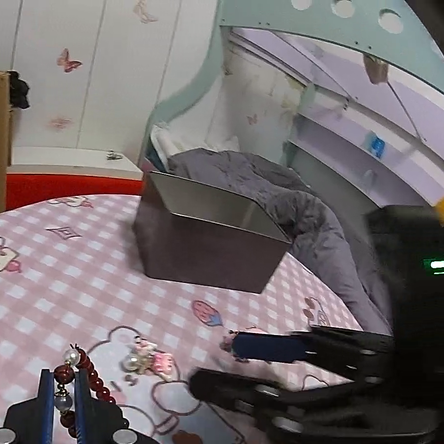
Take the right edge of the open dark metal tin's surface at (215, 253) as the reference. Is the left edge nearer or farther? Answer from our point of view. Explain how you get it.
Normal (right, down, forward): [0.36, 0.51, -0.78]
Result: Nearer
